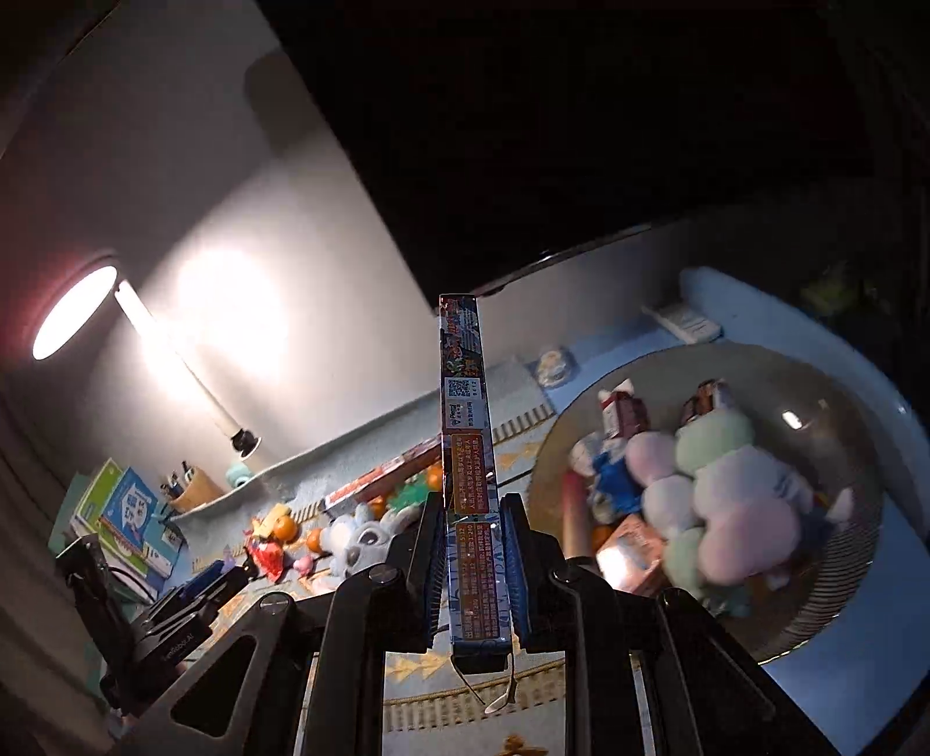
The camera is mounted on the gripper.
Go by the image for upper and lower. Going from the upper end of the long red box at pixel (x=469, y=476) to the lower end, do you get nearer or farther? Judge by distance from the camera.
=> Nearer.
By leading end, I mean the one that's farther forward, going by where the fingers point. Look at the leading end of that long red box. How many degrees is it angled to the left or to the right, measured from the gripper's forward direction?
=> To the left by 4 deg.
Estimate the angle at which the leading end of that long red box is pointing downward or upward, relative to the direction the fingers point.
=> Upward by 36 deg.
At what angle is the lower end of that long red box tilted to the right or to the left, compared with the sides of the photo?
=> To the right by 4 deg.
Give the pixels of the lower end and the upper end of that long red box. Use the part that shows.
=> (x=482, y=656) and (x=457, y=294)
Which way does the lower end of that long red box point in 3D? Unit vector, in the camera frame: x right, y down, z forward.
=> [0.05, 0.72, -0.70]
